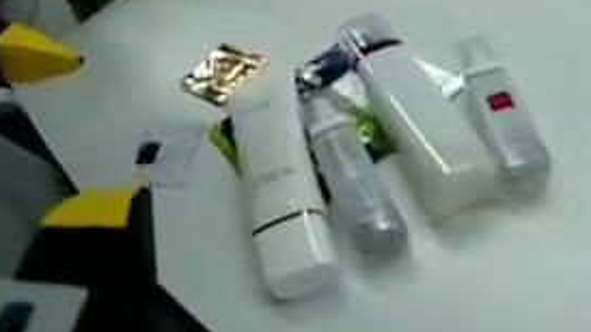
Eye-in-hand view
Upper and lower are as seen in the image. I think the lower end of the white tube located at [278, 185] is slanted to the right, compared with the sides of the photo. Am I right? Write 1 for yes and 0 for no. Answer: 1
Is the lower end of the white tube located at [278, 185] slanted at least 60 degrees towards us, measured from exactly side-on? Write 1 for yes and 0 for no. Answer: 0
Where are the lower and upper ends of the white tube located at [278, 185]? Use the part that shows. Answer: [308, 296] and [255, 71]
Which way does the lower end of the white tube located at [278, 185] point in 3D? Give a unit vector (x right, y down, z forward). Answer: [0.17, 0.67, -0.72]
